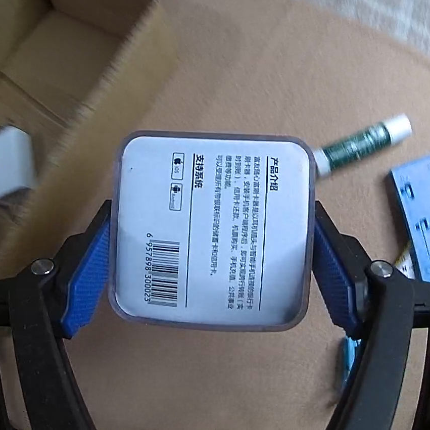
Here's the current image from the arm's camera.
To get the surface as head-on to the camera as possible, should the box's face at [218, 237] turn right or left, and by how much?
Turn it 4° right.
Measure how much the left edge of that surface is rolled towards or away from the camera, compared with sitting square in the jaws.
5° away.
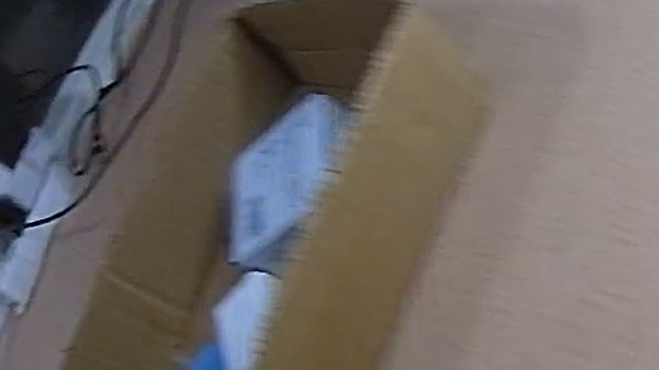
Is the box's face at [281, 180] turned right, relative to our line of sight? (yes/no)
No.
